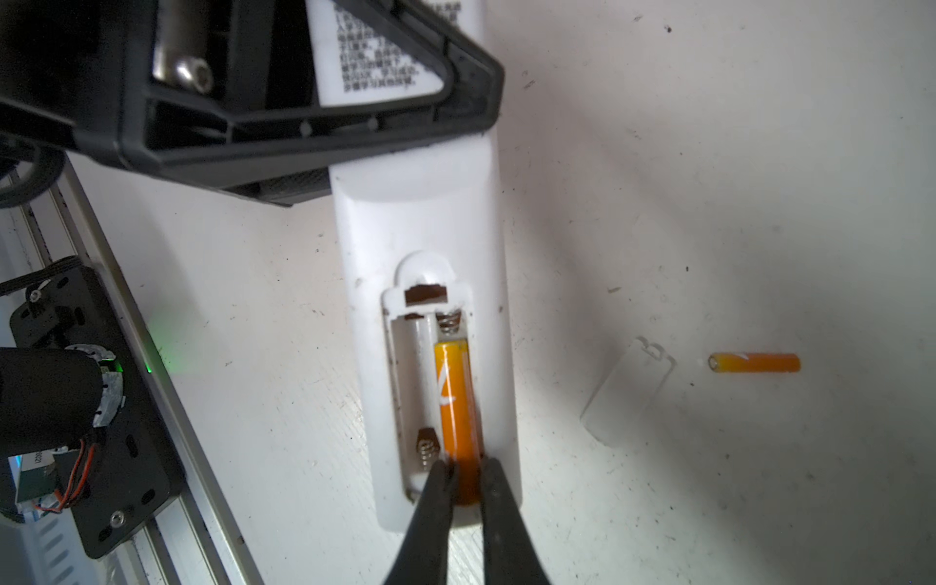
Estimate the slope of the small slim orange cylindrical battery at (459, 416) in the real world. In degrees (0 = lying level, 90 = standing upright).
9 deg

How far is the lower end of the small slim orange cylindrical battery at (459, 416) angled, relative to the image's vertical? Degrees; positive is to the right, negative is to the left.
8

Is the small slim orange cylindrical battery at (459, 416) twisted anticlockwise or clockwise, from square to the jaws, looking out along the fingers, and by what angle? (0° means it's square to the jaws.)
anticlockwise by 10 deg

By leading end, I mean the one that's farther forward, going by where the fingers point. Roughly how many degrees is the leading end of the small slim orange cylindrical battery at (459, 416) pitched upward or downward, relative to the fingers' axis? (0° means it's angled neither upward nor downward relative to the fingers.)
up by 60 deg

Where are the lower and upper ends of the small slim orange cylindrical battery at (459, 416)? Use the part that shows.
(471, 504) and (448, 340)

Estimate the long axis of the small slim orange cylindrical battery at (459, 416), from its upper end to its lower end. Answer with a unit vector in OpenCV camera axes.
[0.16, 0.99, -0.05]

